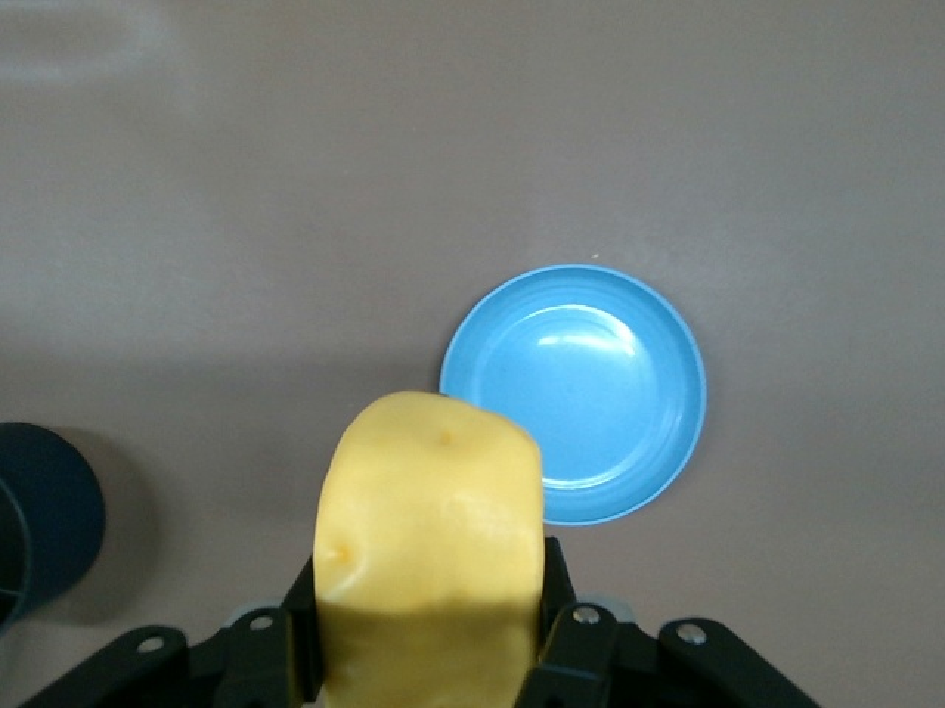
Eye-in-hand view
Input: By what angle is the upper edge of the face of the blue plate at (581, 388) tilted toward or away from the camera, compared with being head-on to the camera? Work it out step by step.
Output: Normal (right, down, forward): (-0.08, 0.04, -1.00)
Result: 6 degrees toward the camera.
